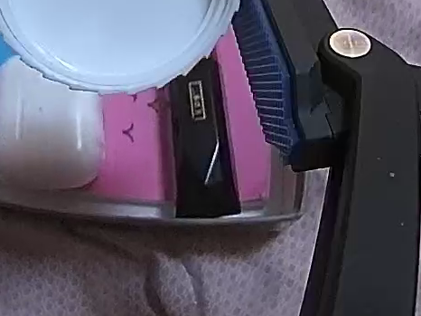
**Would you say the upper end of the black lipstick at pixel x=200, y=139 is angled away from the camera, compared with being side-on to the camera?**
Yes

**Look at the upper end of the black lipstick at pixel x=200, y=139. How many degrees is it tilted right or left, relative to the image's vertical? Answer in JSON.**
{"direction": "left", "degrees": 6}

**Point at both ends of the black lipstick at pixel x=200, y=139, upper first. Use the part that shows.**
x=191, y=58 and x=207, y=219

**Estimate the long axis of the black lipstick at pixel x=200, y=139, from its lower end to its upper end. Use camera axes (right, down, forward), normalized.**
(-0.12, -0.98, 0.17)

